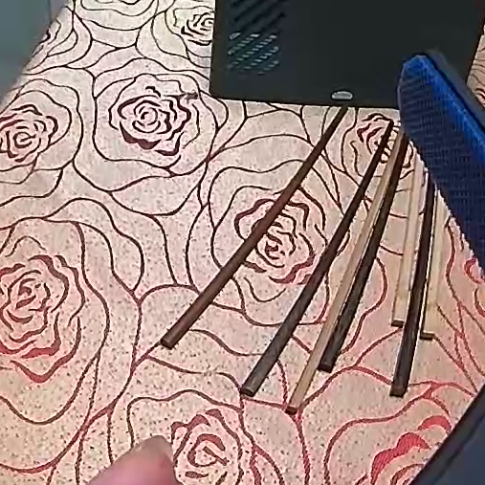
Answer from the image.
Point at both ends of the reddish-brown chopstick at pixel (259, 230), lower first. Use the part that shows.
(163, 346) and (345, 106)
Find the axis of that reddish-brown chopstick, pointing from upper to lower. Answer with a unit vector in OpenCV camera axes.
x=-0.46, y=0.64, z=-0.61
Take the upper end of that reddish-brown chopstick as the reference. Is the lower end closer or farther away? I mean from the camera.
closer
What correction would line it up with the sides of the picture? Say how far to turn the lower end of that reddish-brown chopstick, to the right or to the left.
turn it 37 degrees to the right
